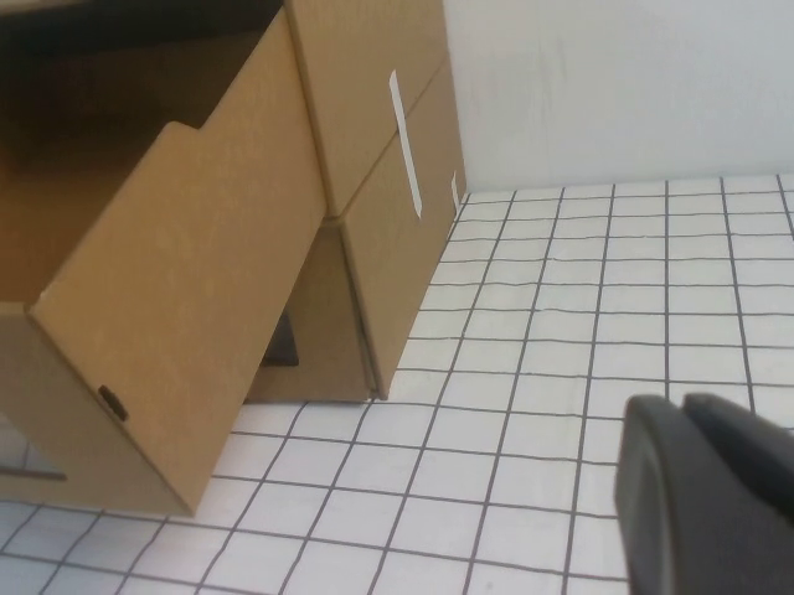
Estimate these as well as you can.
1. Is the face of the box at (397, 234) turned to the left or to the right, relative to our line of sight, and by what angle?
To the right by 73 deg
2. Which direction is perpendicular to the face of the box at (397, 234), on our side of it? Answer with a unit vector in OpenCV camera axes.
[0.96, -0.01, -0.29]
